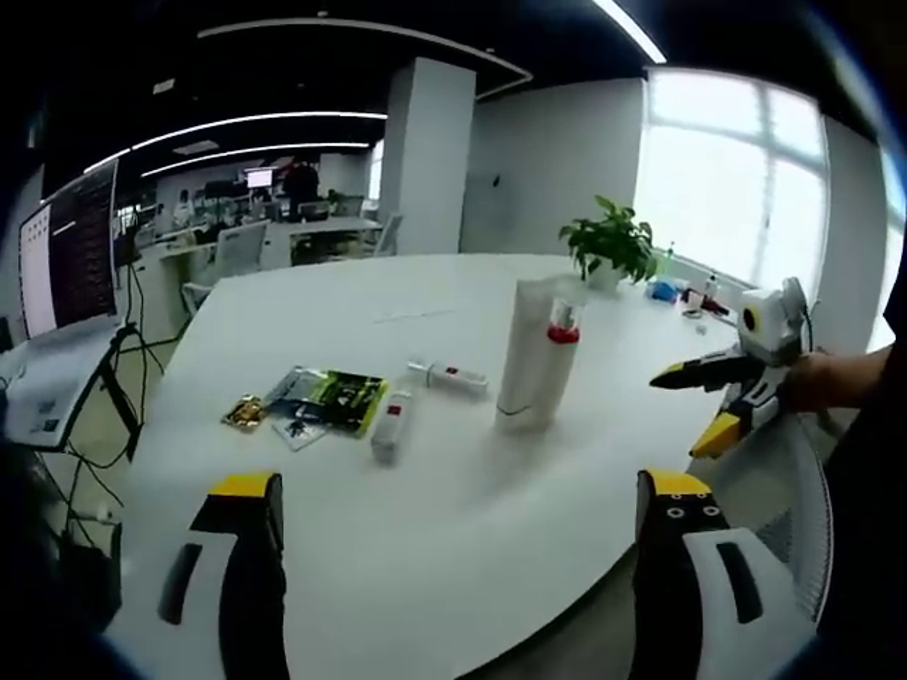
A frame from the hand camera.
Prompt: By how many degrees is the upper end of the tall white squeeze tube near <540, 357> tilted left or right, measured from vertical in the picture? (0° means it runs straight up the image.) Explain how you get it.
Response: Ends: upper <549, 278>; lower <526, 435>
Result: 8° right

